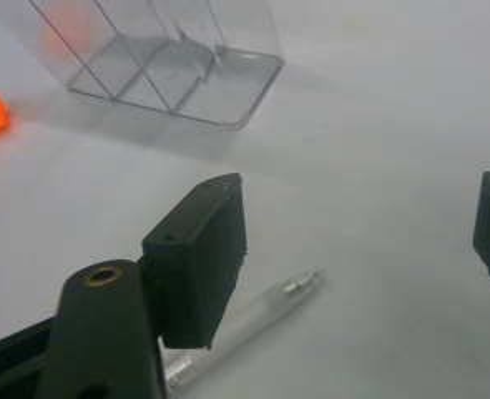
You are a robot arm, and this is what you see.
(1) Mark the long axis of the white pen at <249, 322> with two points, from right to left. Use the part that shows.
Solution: <321, 269> and <164, 385>
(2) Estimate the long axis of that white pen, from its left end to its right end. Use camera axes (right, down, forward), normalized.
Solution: x=0.82, y=-0.57, z=-0.01
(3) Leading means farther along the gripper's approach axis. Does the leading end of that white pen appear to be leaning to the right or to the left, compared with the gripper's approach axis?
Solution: Right.
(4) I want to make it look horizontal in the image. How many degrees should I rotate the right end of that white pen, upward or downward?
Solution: Turn it down by 37°.
